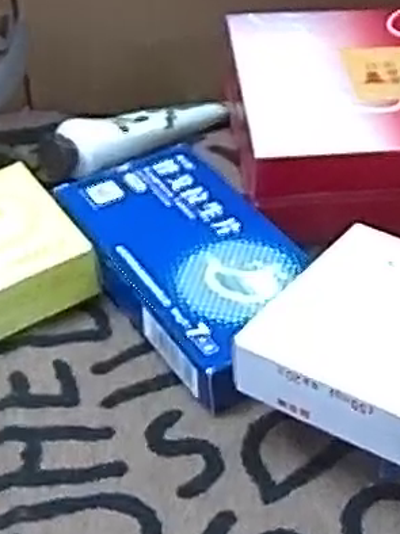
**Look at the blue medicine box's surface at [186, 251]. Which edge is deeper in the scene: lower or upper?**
the upper edge

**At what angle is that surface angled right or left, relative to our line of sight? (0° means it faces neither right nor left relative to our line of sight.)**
4° left

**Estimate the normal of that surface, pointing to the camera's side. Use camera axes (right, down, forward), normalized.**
[-0.04, -0.76, -0.64]

